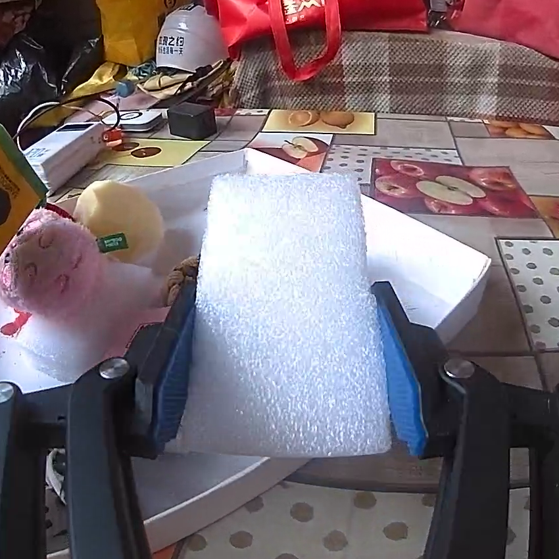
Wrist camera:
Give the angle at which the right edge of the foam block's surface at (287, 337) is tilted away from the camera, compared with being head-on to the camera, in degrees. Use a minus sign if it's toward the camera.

-7

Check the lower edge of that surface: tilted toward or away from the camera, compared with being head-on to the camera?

toward

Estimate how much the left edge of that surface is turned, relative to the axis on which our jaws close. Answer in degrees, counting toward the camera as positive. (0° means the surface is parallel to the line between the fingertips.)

-7

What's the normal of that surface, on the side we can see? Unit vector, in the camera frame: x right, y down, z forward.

[-0.13, -0.39, -0.91]

